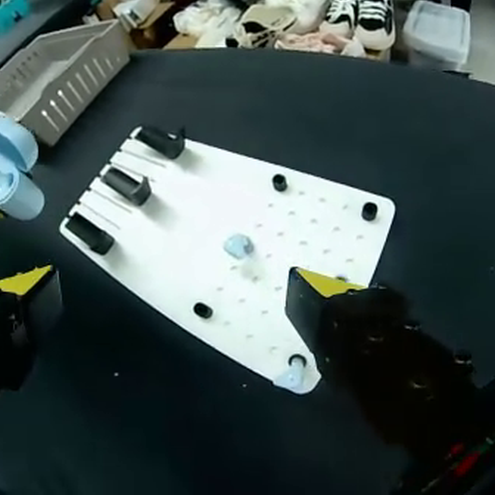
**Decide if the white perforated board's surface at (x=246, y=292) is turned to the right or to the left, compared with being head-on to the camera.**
Left.

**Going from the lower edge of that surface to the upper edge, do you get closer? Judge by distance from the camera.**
No.

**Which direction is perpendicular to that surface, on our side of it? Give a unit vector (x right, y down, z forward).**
[-0.21, -0.36, -0.91]

